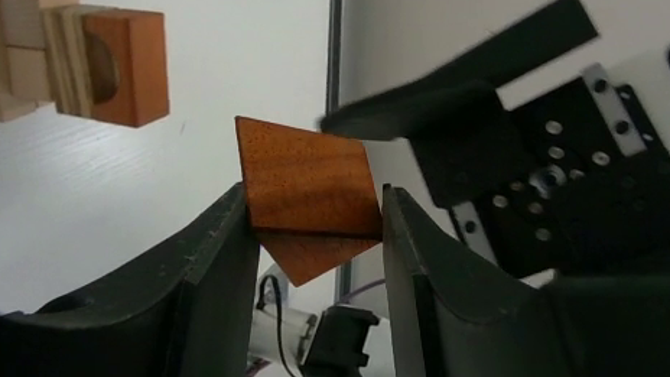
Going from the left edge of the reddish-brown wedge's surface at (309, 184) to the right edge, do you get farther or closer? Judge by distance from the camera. Farther
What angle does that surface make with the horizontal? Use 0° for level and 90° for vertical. 51°
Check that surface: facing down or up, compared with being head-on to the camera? Up
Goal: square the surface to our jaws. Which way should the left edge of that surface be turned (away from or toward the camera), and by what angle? Turn it away from the camera by 30°
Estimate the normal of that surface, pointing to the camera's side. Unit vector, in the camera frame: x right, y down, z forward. [0.49, -0.42, -0.76]
